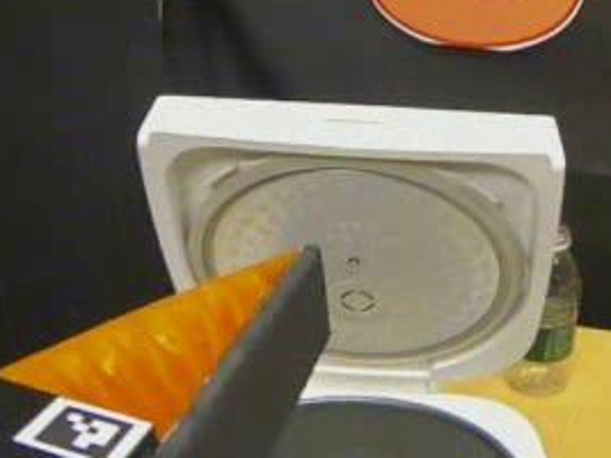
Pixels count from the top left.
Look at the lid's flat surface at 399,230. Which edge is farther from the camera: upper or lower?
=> lower
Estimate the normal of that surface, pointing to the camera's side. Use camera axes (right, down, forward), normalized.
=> (-0.19, 0.63, -0.75)
